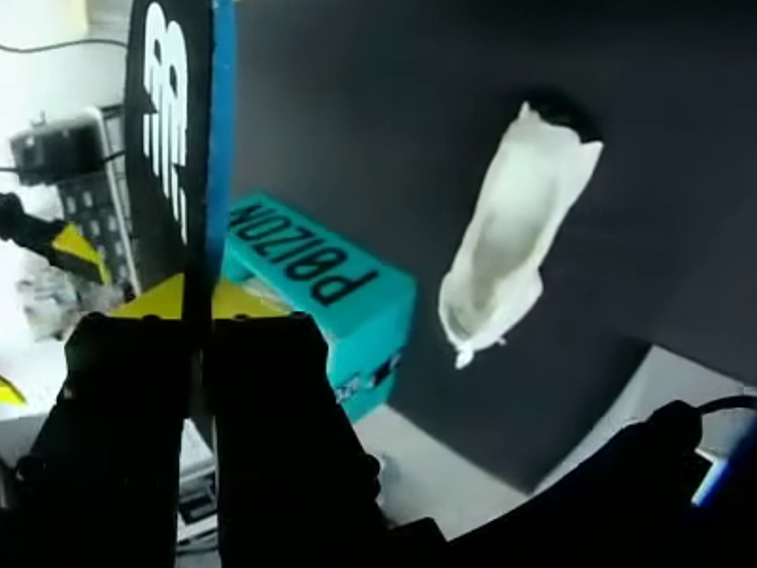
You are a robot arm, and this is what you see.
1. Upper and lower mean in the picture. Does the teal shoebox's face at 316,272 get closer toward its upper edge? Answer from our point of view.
No.
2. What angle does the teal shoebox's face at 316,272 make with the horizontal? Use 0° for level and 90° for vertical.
89 deg.
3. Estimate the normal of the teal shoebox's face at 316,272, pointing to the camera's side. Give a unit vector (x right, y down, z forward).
x=0.09, y=-0.77, z=-0.63
